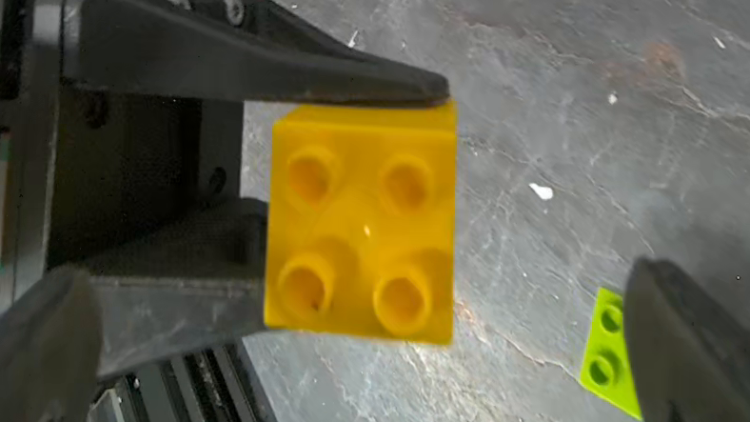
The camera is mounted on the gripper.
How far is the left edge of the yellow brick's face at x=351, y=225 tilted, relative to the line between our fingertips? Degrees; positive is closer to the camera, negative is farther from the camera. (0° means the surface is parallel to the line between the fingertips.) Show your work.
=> Normal (right, down, forward): (-0.14, 0.30, -0.94)
Line between the fingertips: (1.00, 0.00, 0.02)
Result: -9
